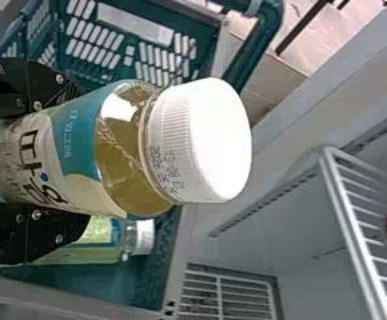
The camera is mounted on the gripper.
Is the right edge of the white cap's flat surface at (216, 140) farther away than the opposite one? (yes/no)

Yes

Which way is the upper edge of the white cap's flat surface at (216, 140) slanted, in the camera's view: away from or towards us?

Away

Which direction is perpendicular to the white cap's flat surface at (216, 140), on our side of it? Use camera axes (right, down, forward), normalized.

x=0.73, y=-0.09, z=-0.68

